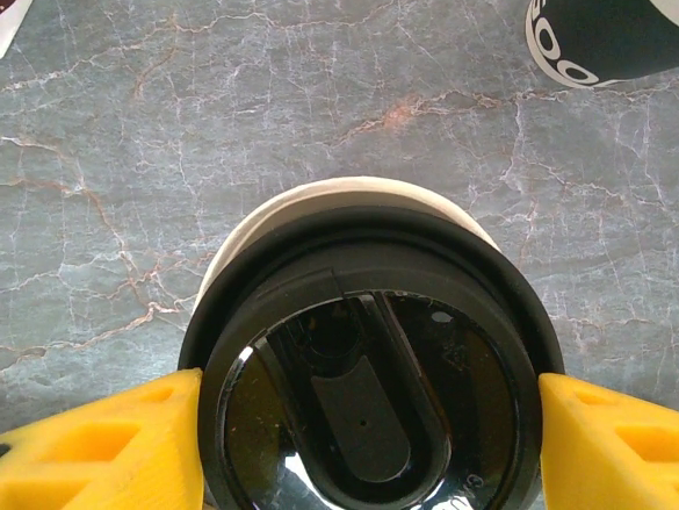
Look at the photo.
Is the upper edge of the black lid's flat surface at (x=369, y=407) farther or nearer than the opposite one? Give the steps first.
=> Normal (right, down, forward): (-0.03, 0.19, -0.98)
Result: Nearer.
